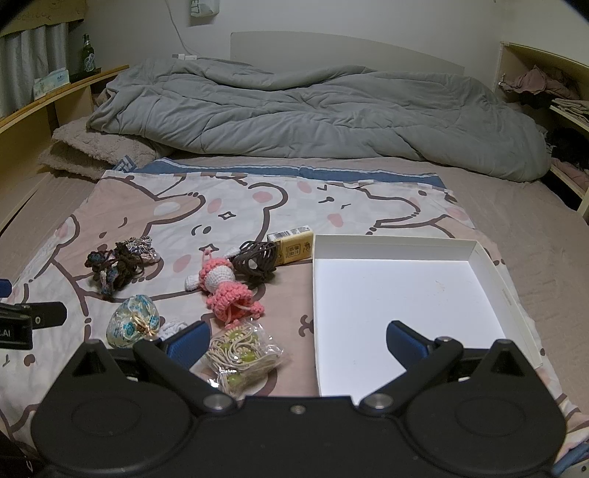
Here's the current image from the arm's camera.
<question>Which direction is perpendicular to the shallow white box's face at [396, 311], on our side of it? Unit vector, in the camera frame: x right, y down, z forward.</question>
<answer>x=0.01, y=-0.76, z=-0.65</answer>
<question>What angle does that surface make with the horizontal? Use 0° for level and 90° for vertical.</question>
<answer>1 deg</answer>
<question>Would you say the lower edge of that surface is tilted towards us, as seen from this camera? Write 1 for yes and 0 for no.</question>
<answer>1</answer>
